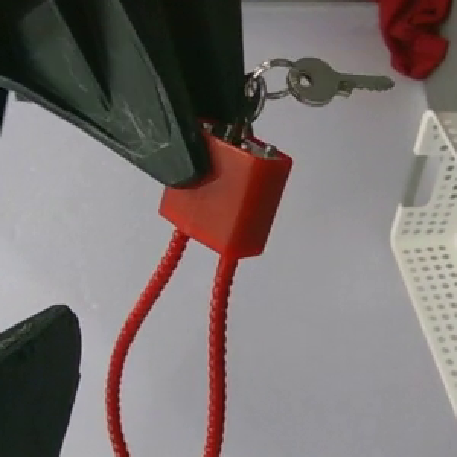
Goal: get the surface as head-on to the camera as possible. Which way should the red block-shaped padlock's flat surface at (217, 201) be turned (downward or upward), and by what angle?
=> Turn it 3 degrees upward
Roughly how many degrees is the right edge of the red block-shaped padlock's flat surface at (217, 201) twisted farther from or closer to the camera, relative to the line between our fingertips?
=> 32 degrees closer to the camera
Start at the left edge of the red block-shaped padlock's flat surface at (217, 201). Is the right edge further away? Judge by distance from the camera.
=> No
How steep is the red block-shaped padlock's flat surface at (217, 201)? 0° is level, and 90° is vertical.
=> 48 degrees
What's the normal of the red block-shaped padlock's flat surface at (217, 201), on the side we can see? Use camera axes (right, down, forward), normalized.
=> x=-0.59, y=0.08, z=-0.80
